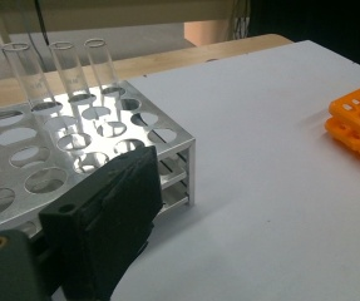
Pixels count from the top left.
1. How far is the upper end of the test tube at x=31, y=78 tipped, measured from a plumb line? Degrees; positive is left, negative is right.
0
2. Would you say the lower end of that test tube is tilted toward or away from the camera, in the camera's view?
away from the camera
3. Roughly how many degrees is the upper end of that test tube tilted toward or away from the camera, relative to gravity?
toward the camera by 4°
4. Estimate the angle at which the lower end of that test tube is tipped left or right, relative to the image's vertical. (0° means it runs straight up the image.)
right by 24°
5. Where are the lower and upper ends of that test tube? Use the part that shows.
x=44, y=110 and x=15, y=43
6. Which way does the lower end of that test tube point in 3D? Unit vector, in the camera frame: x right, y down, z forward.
x=0.00, y=0.70, z=0.71
